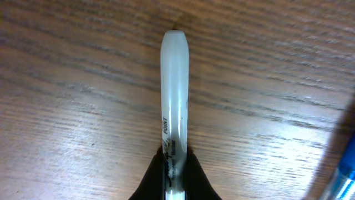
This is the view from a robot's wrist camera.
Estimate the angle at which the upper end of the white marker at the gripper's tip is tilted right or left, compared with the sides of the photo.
0 deg
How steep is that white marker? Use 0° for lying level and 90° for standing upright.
6 deg
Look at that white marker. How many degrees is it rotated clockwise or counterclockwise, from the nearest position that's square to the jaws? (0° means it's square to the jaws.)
0 deg
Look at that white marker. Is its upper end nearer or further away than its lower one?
nearer
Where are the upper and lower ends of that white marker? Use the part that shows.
[174, 30] and [174, 199]
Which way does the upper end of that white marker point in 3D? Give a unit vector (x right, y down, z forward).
(0.01, -0.95, -0.31)
